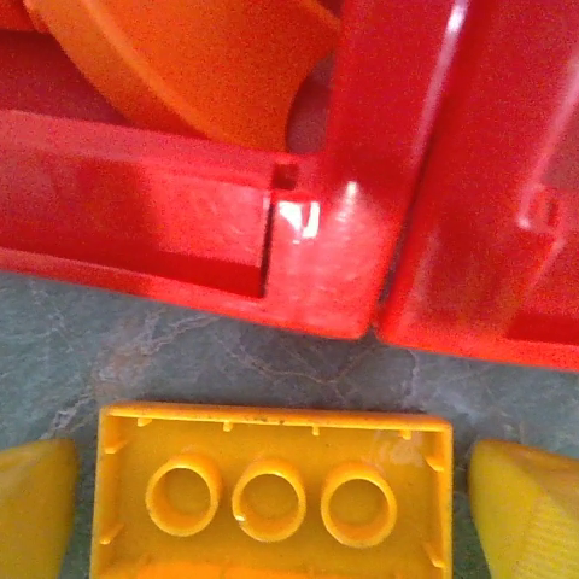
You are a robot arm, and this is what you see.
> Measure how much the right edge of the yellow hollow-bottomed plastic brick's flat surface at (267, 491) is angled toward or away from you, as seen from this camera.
toward by 5°
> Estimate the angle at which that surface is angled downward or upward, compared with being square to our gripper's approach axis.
up by 30°
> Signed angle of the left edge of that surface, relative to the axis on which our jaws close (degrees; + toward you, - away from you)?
-4
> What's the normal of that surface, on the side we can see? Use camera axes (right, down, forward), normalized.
x=-0.04, y=-0.06, z=-1.00
